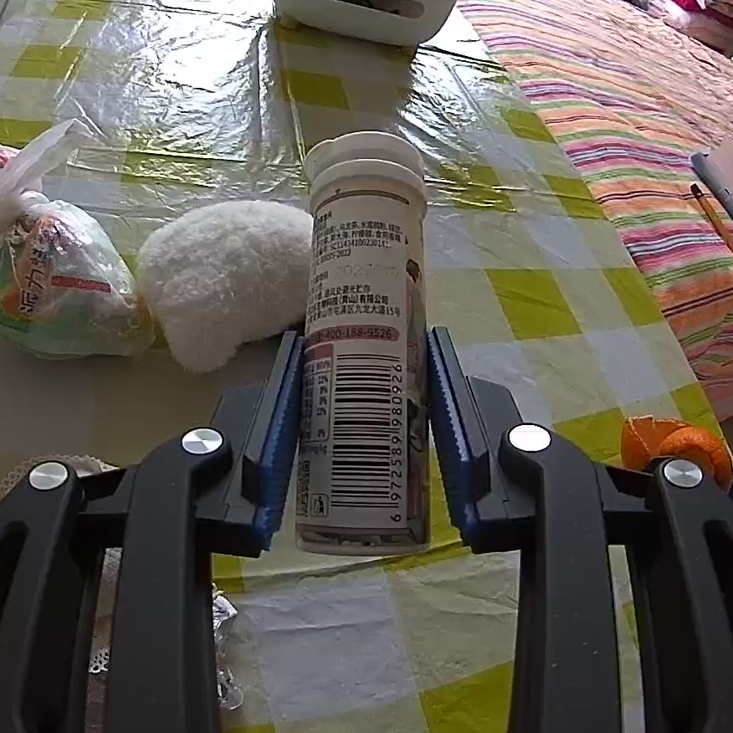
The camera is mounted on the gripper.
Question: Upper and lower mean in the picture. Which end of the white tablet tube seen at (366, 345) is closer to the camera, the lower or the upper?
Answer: lower

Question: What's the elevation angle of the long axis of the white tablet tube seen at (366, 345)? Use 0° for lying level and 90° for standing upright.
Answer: 13°

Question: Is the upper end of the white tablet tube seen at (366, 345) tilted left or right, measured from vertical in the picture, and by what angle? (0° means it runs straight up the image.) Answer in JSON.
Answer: {"direction": "right", "degrees": 1}

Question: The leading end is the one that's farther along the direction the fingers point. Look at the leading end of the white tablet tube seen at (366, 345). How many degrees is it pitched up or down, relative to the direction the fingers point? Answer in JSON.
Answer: {"direction": "up", "degrees": 40}

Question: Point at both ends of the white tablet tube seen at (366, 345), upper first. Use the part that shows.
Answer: (369, 131) and (362, 556)

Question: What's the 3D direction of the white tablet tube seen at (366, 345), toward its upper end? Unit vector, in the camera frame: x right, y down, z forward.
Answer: x=0.02, y=-0.95, z=0.30

